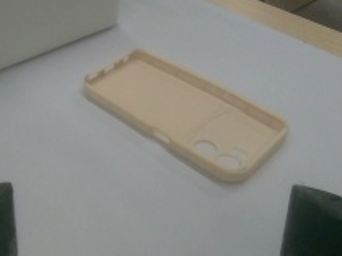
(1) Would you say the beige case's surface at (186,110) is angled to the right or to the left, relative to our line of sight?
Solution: to the right
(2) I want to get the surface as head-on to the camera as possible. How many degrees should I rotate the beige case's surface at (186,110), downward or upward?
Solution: turn it 51 degrees downward
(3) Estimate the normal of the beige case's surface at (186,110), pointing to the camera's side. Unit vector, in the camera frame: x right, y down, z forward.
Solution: (0.09, -0.74, -0.66)
